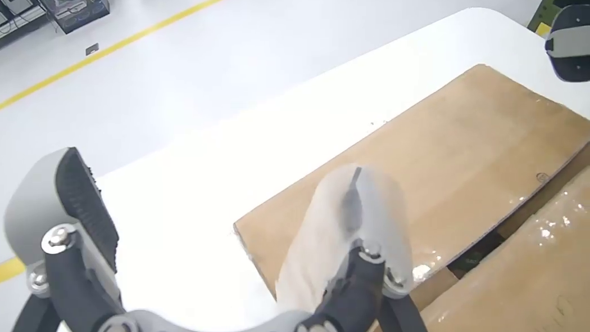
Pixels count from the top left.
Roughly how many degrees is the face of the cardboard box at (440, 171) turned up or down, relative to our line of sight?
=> Up by 36°
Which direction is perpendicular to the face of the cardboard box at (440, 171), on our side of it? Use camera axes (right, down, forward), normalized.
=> x=-0.12, y=-0.59, z=-0.80
